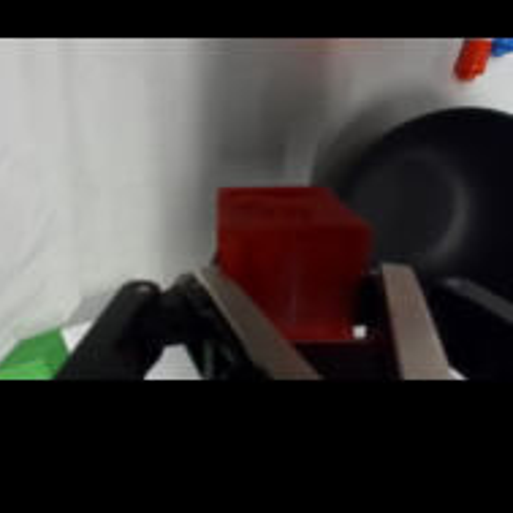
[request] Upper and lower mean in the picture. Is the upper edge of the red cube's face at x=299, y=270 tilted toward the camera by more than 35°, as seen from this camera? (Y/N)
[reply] N
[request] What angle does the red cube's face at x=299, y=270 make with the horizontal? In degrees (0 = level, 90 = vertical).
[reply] 4°
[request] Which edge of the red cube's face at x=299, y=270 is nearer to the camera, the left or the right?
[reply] The left edge
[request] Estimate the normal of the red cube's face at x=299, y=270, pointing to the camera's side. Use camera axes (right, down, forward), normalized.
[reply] (0.16, 0.37, -0.91)
